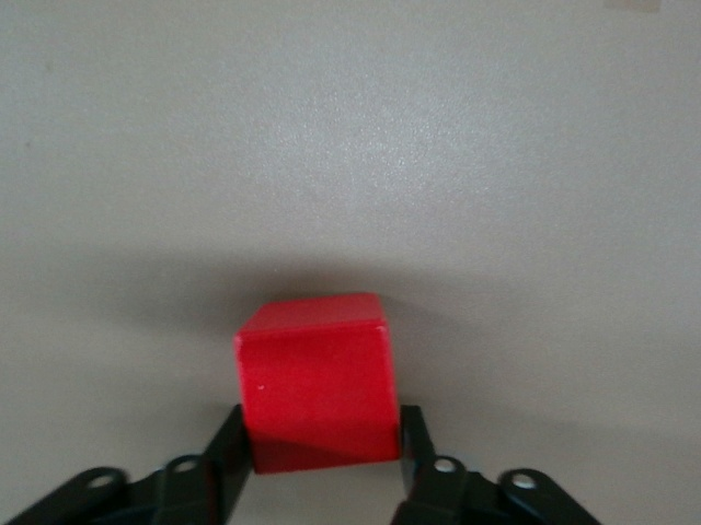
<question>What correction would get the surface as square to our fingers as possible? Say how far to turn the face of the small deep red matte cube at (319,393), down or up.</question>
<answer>Turn it up by 1°</answer>
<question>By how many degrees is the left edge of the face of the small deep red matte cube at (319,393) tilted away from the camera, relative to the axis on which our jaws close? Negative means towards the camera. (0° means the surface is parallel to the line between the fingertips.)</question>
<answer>-1</answer>
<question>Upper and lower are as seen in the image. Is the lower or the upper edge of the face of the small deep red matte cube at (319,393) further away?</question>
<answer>Lower</answer>
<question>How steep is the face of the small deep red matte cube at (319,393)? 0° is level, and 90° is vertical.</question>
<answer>2°</answer>
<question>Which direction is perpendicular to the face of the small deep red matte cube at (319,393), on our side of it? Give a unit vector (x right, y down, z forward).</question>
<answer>(0.00, 0.09, -1.00)</answer>
